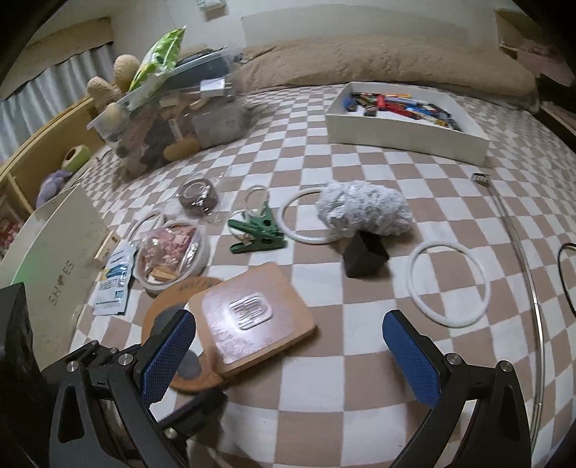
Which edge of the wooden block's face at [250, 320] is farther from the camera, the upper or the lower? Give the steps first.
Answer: Normal (right, down, forward): [-0.09, -0.71, -0.70]
Result: upper
